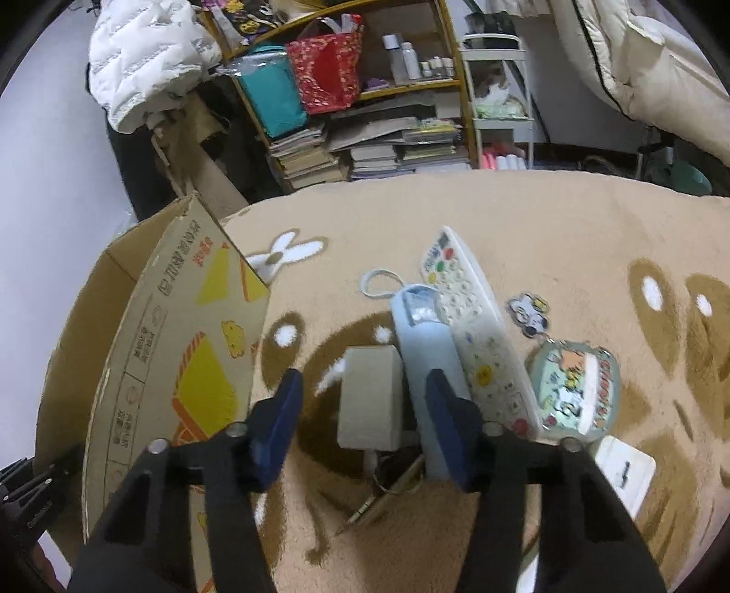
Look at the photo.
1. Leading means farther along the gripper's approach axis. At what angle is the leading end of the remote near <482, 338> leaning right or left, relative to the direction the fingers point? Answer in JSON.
{"direction": "left", "degrees": 10}
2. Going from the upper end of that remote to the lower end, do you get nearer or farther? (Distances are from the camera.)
Nearer.
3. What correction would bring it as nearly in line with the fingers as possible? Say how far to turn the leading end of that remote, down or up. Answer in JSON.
{"turn": "down", "degrees": 36}
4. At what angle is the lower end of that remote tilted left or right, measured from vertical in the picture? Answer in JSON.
{"direction": "right", "degrees": 22}
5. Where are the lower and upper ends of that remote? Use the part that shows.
<520, 447> and <432, 233>
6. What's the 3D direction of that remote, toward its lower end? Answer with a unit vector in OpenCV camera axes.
x=0.15, y=0.76, z=-0.64
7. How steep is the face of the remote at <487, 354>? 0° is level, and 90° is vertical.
50 degrees.
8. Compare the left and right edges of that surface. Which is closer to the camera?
Right.
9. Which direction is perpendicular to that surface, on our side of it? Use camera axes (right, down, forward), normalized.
x=-0.90, y=-0.16, z=-0.41
